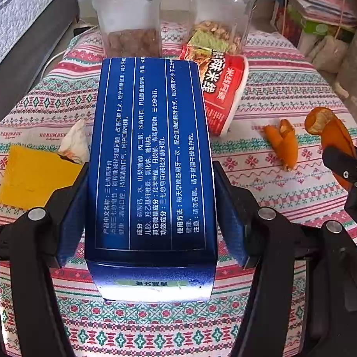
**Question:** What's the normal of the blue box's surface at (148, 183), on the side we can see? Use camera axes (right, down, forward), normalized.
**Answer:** [0.05, -0.30, -0.95]

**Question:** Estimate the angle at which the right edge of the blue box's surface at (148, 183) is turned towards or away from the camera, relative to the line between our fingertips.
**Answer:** Towards the camera by 4°

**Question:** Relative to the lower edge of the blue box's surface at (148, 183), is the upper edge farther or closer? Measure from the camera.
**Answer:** Farther

